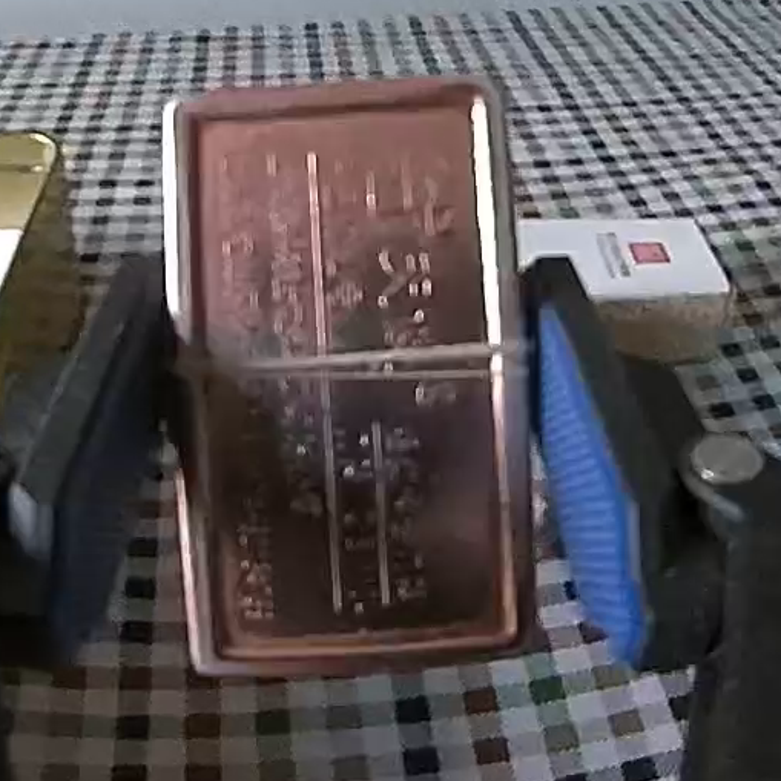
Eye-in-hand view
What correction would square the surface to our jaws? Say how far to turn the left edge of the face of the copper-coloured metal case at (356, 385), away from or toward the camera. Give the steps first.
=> Normal (right, down, forward): (0.04, 0.07, -1.00)
Line between the fingertips: (1.00, -0.01, 0.07)
Result: Turn it 1 deg toward the camera.
